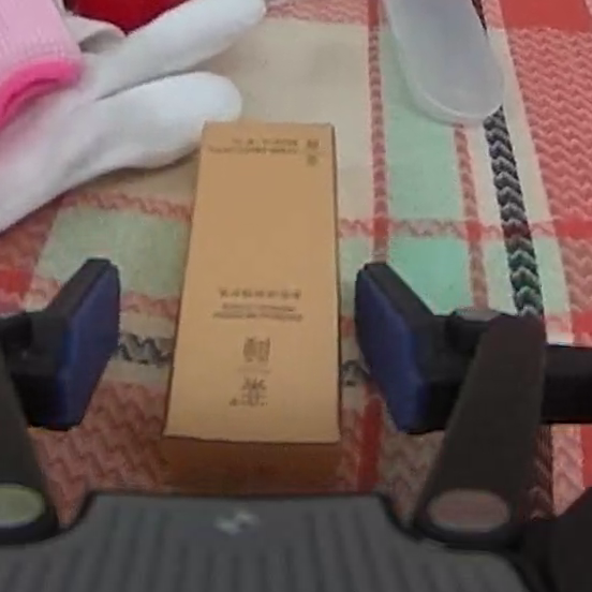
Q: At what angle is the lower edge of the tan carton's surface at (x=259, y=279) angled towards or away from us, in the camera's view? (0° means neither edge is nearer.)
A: towards by 35°
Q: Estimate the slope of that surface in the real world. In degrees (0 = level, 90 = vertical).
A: 0°
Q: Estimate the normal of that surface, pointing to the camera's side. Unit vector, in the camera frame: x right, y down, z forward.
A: x=0.02, y=-0.55, z=-0.83
